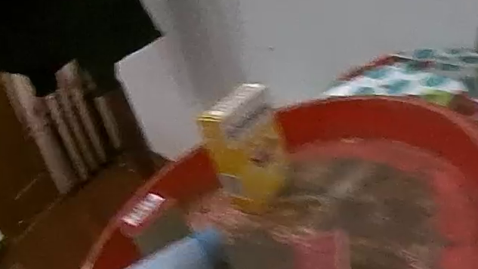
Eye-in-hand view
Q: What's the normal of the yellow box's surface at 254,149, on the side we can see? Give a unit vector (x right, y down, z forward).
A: x=0.62, y=0.08, z=-0.78
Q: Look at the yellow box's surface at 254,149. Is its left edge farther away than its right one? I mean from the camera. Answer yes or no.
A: No.
